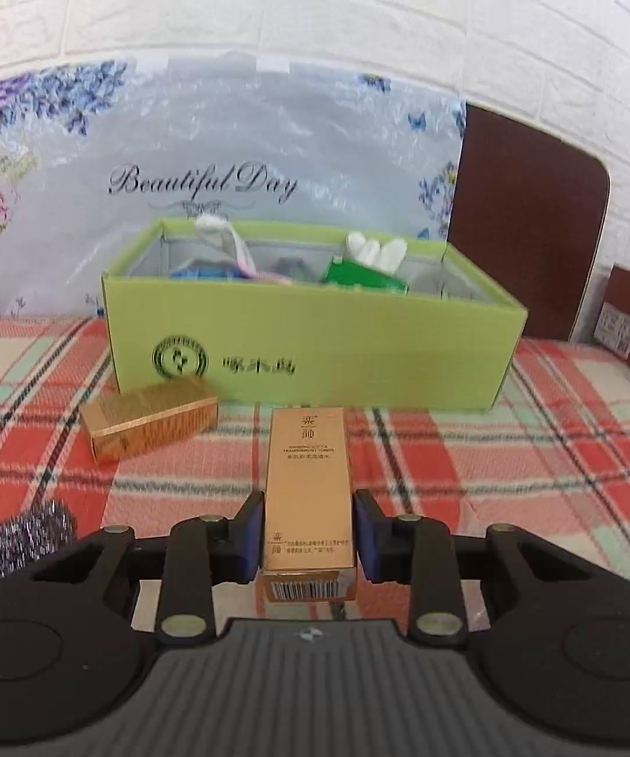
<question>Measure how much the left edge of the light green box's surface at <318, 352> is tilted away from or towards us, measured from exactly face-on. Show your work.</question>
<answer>Normal (right, down, forward): [0.10, 0.57, -0.82]
Result: 7° towards us.</answer>
